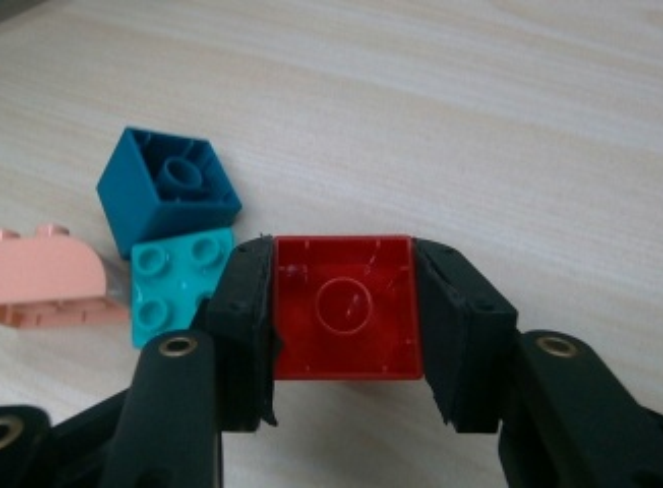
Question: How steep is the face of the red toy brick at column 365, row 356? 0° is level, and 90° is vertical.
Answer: 4°.

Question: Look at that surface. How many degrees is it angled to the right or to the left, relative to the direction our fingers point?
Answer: 3° left.

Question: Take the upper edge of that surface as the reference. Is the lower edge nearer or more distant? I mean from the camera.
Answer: Nearer.

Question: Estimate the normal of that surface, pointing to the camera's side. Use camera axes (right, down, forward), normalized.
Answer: [0.03, -0.39, -0.92]

